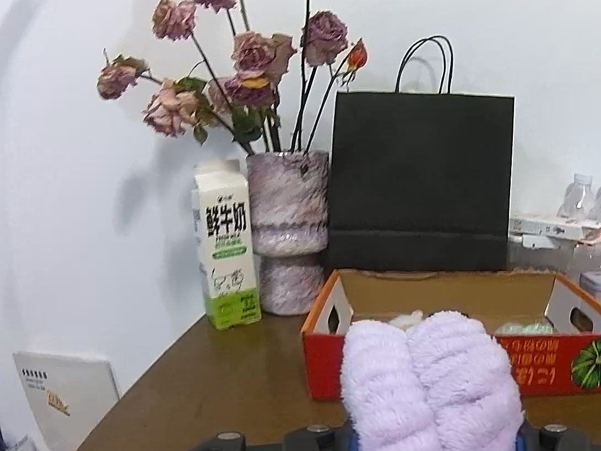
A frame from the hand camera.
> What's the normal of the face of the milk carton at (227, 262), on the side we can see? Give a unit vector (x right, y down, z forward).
x=0.41, y=0.09, z=-0.91
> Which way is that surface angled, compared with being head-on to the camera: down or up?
Down.
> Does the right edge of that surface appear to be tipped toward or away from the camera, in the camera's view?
Away.
